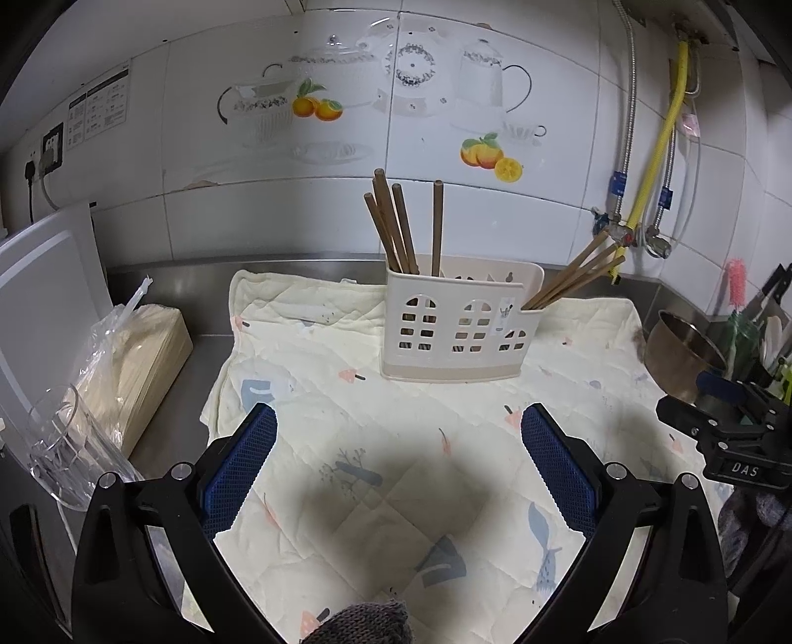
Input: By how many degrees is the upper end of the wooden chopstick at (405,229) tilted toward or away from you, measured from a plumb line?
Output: 27 degrees toward
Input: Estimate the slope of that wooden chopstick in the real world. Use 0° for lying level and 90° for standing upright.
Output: 60 degrees
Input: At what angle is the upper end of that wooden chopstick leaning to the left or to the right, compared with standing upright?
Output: 14 degrees left
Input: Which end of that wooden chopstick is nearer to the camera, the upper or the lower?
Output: upper
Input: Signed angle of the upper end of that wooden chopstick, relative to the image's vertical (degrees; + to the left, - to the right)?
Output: 12
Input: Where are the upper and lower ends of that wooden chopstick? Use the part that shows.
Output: (395,183) and (415,274)
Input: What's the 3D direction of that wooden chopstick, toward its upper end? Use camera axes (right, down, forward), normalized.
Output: (-0.18, -0.51, -0.84)
